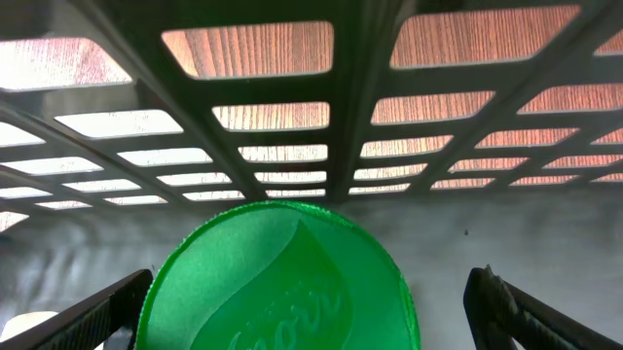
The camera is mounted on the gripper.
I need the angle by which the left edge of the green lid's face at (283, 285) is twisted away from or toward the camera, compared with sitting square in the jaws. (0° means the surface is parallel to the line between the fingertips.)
0°
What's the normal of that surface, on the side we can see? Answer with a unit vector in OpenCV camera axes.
[0.01, -0.25, -0.97]
